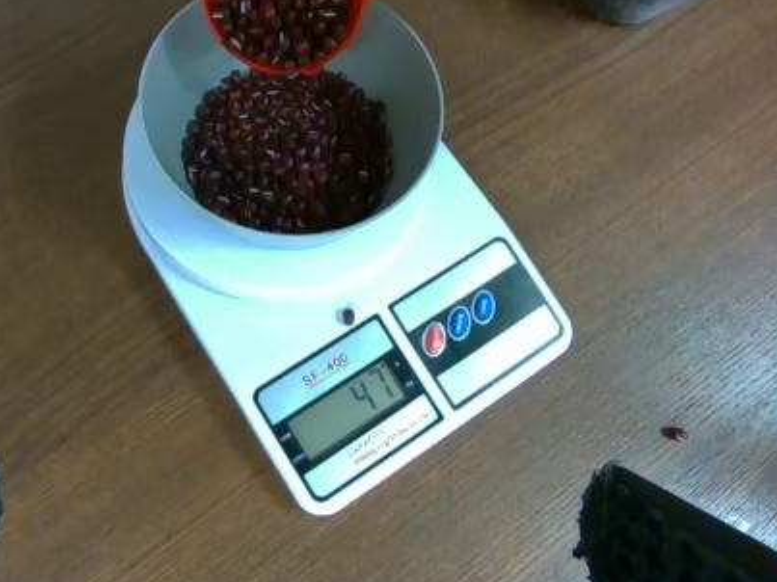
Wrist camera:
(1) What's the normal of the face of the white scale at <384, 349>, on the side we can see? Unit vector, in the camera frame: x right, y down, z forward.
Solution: x=0.25, y=-0.19, z=-0.95
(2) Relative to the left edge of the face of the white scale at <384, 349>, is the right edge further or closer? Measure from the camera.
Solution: Further
